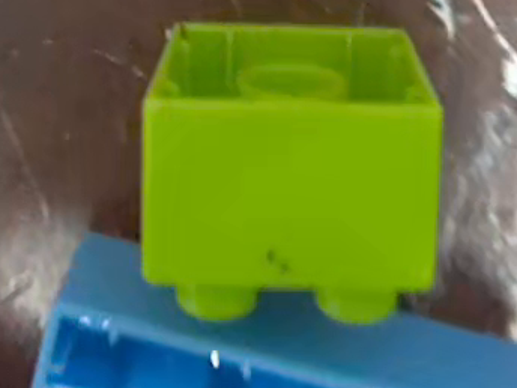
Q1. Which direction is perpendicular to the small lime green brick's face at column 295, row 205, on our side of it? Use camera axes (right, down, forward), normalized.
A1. [-0.02, 0.38, -0.93]

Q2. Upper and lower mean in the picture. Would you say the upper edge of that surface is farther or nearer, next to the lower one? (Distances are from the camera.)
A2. Nearer

